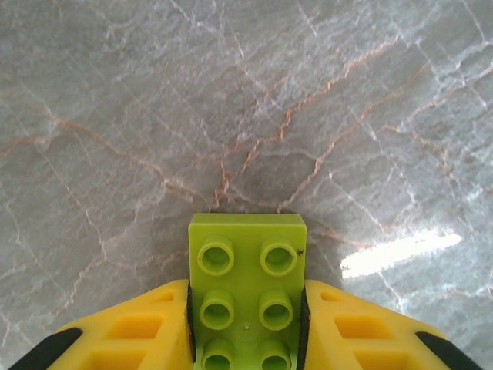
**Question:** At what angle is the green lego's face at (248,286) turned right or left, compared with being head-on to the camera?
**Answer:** 0°

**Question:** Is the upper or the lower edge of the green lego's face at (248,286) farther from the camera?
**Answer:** Lower

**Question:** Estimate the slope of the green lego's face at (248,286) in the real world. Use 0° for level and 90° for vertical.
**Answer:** 2°

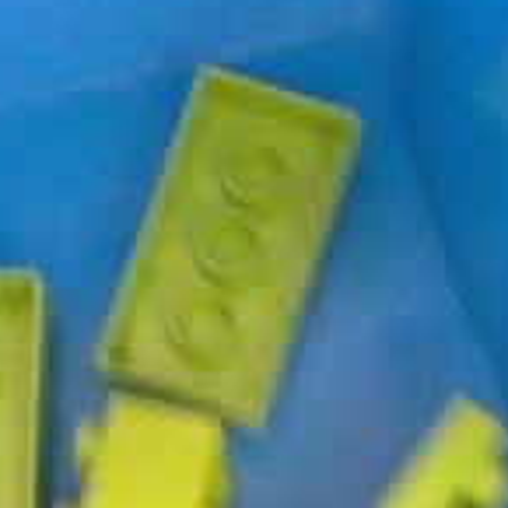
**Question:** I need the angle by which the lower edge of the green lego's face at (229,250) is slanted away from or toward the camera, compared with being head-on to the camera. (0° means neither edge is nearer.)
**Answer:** Toward by 26°

